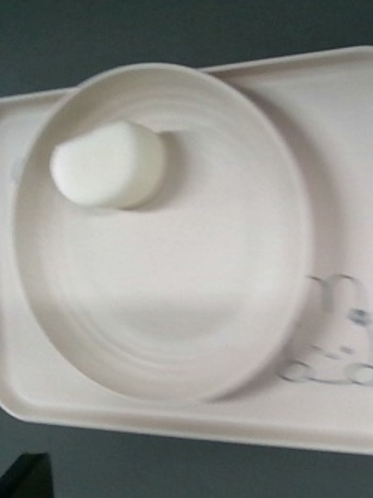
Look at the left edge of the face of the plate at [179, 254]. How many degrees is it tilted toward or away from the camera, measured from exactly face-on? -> away by 26°
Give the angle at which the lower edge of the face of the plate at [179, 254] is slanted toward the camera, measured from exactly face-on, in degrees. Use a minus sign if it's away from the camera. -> -5
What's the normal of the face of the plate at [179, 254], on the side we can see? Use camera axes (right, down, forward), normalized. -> x=-0.42, y=0.07, z=-0.90
